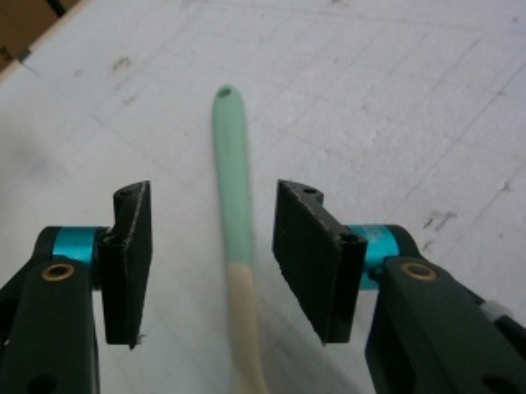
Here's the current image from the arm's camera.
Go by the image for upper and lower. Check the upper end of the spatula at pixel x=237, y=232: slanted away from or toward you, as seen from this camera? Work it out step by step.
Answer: Ends: upper x=228, y=85; lower x=246, y=393
Axis, lower to upper (right, down, forward): (-0.09, -0.82, 0.56)
Result: Away.
